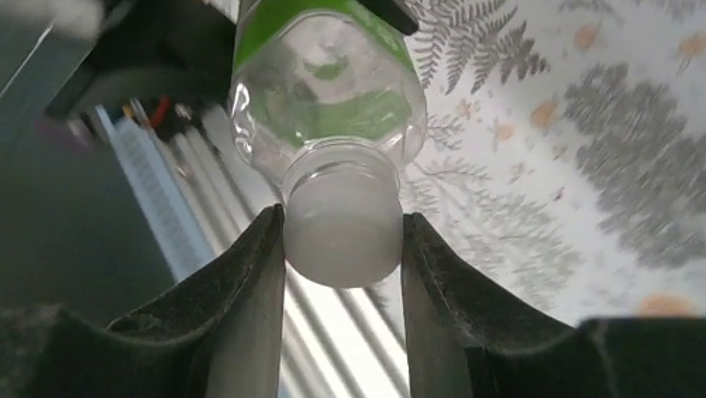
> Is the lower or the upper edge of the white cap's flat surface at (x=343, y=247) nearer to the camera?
the upper edge
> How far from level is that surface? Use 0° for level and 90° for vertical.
47°
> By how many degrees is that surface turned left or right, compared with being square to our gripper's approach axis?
right by 1°
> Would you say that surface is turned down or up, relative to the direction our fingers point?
up
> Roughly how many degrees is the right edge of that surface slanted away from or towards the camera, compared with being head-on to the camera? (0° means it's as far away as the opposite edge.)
0°
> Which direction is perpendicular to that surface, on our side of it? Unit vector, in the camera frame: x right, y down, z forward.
x=0.01, y=0.55, z=-0.84
